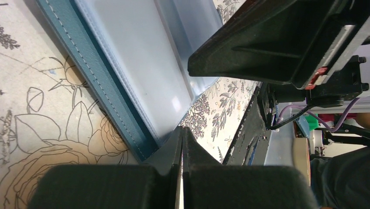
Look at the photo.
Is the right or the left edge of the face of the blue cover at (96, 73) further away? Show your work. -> Normal (right, down, forward): (0.74, 0.04, -0.67)
Result: right
